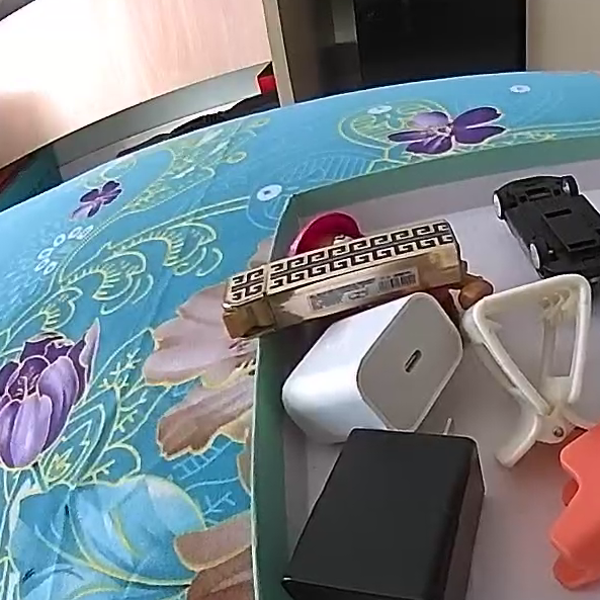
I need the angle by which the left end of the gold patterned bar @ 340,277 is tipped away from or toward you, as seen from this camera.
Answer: away by 4 deg
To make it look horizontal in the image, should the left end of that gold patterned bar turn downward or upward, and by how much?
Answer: turn it up by 17 deg
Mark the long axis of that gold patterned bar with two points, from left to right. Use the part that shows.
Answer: 222,317 and 461,244
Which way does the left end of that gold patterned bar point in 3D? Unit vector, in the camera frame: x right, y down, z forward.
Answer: [-0.95, 0.28, 0.14]
